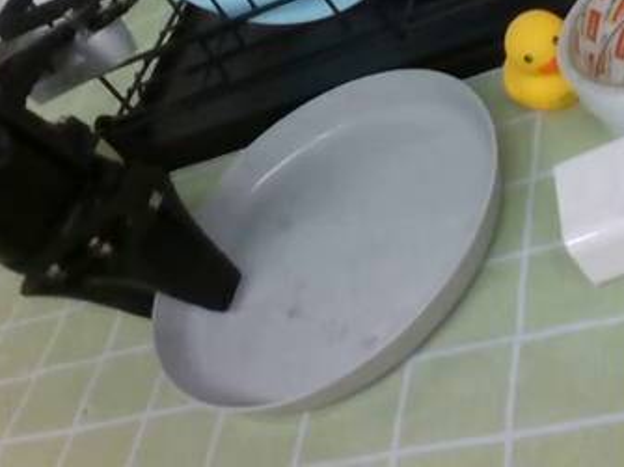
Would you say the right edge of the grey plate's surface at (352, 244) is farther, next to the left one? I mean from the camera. no
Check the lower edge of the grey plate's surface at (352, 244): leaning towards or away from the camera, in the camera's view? towards
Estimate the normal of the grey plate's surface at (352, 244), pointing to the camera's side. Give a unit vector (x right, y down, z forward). x=-0.58, y=-0.53, z=-0.61
